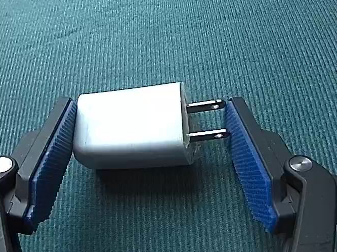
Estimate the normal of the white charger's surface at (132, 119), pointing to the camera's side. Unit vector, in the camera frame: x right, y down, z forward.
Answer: (-0.17, -0.30, -0.94)
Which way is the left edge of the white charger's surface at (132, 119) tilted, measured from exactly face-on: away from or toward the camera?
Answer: away from the camera
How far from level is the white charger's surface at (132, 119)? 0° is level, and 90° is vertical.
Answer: 4°
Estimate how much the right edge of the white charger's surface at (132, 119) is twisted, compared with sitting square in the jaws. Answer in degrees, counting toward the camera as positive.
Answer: 13
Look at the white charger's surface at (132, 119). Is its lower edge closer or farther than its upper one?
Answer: closer
